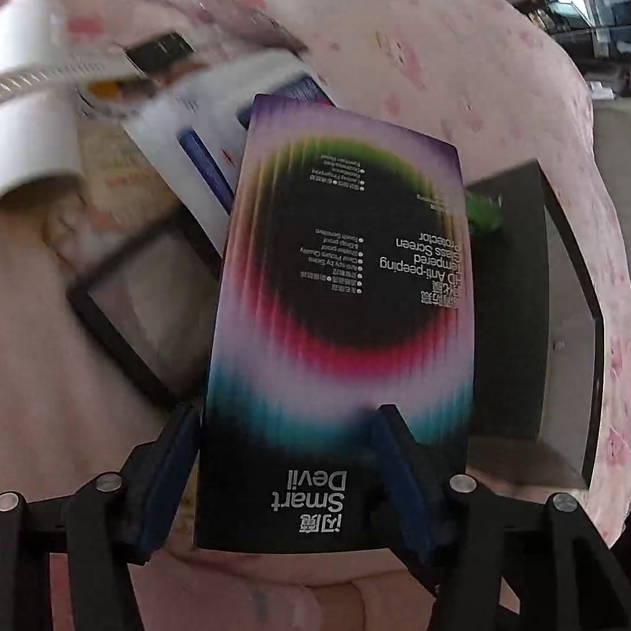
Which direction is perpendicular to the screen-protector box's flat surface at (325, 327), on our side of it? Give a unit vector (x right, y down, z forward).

[0.28, -0.20, -0.94]

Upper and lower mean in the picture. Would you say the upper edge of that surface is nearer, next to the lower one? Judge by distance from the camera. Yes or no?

no

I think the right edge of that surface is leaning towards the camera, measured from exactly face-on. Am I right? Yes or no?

no

